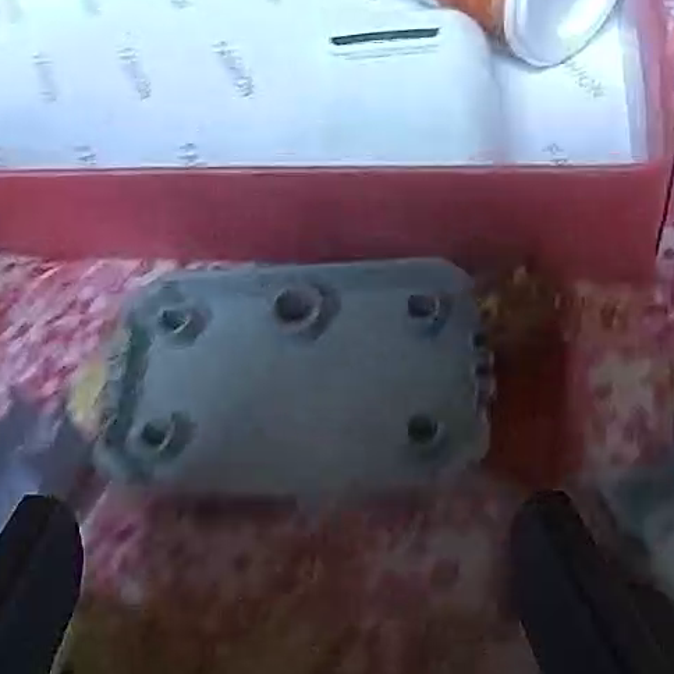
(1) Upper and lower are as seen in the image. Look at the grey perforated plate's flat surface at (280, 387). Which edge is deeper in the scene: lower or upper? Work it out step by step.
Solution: Normal (right, down, forward): [-0.18, -0.44, -0.88]
Result: the upper edge
